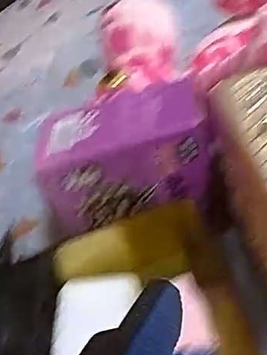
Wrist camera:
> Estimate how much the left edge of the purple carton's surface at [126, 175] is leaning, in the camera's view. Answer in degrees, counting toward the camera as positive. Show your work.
Normal (right, down, forward): [0.01, 0.60, -0.80]
Result: 0
